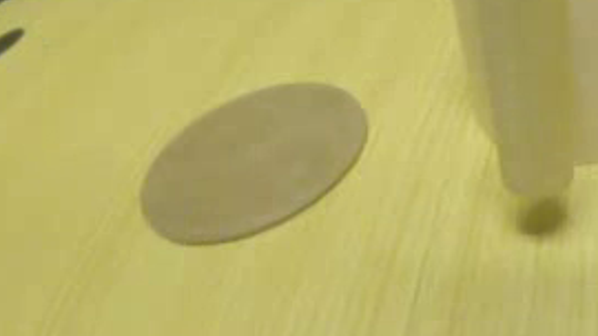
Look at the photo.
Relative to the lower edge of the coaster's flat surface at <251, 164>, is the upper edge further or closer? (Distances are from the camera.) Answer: further
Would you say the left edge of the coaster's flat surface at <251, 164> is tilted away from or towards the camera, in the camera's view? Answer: away from the camera
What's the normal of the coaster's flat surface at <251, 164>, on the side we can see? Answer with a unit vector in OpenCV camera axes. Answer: x=-0.32, y=-0.74, z=-0.60
